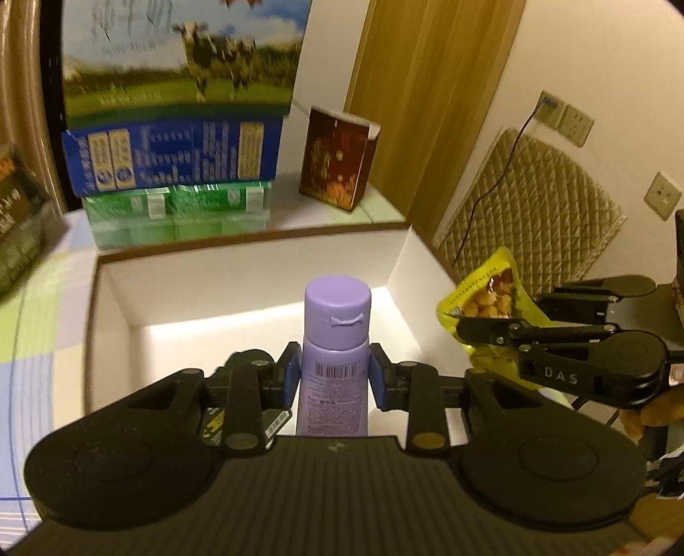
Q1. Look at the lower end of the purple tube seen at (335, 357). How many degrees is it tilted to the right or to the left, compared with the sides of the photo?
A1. 4° left

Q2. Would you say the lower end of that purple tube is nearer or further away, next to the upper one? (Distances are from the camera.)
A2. further away

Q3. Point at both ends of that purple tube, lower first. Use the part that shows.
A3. (329, 437) and (341, 276)

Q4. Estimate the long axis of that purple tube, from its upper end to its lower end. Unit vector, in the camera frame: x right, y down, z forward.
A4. x=-0.06, y=0.99, z=0.15

